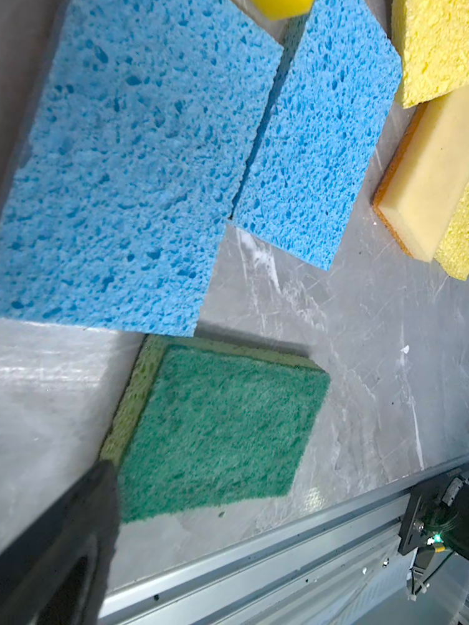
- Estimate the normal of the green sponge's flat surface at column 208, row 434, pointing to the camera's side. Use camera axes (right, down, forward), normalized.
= [0.59, 0.34, -0.73]
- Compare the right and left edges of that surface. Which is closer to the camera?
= Left
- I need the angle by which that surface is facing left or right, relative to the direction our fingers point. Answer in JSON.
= {"direction": "right", "degrees": 44}
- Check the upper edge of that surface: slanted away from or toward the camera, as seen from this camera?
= Toward
